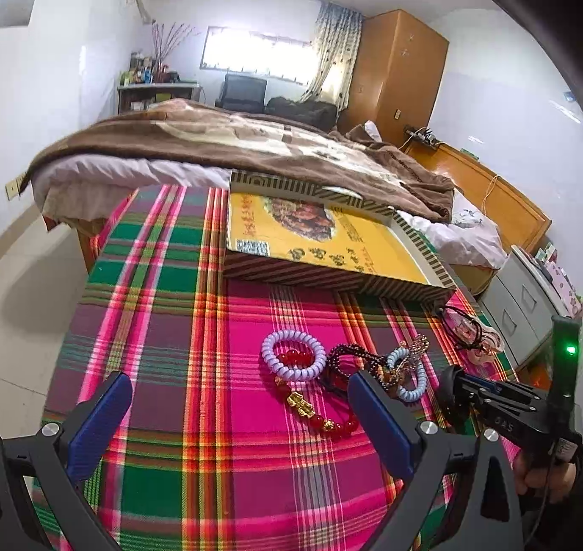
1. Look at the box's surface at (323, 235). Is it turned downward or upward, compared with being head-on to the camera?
up
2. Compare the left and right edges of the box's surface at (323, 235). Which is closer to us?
the left edge
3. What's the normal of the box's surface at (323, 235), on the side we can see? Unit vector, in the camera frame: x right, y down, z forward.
[0.29, -0.74, -0.61]
